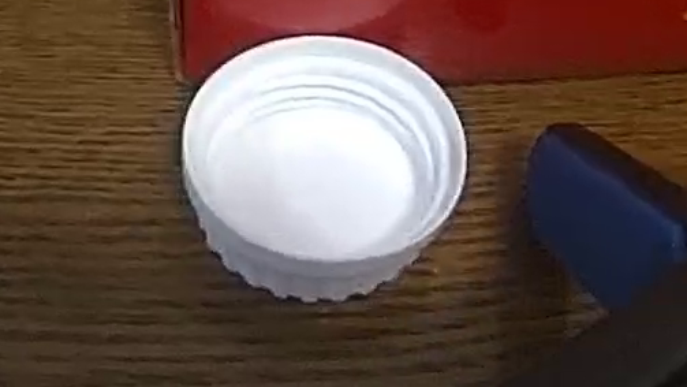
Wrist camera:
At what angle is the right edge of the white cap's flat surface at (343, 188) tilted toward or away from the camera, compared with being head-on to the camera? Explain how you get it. Normal (right, down, forward): (0.11, -0.48, -0.87)
Result: 7° away
